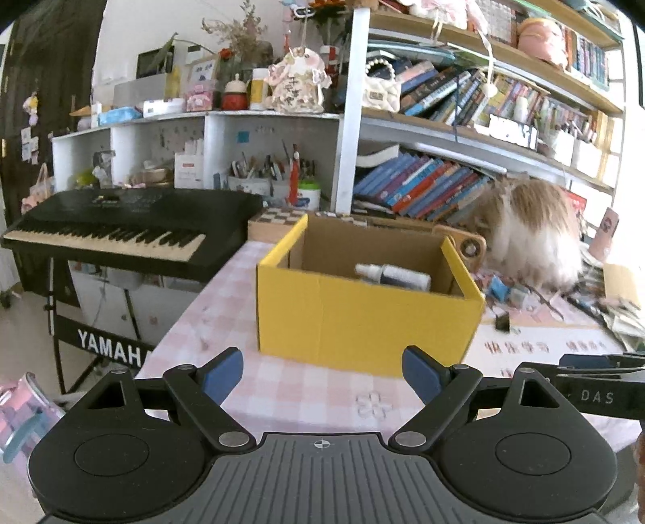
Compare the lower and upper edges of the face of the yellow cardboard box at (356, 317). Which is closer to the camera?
Upper
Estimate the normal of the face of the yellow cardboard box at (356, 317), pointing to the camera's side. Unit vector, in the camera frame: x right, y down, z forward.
[-0.16, 0.39, -0.90]
